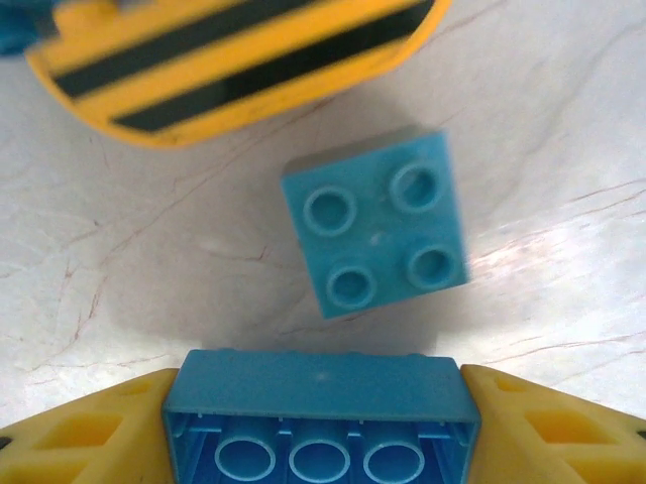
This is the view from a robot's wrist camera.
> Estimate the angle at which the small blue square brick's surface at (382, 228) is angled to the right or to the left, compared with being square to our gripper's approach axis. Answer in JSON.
{"direction": "left", "degrees": 2}
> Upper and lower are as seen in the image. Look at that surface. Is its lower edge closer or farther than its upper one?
farther
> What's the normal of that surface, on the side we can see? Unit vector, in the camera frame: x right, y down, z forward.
[-0.01, 0.30, -0.95]
